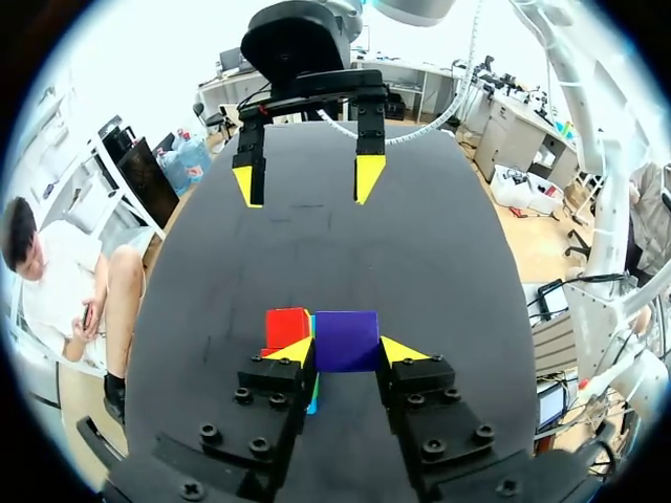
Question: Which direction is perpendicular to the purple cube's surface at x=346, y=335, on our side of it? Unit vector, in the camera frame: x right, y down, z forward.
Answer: (-0.01, -0.62, -0.78)

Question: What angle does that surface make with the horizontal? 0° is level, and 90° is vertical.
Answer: 6 deg

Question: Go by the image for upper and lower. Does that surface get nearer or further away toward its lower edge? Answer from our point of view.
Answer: Nearer

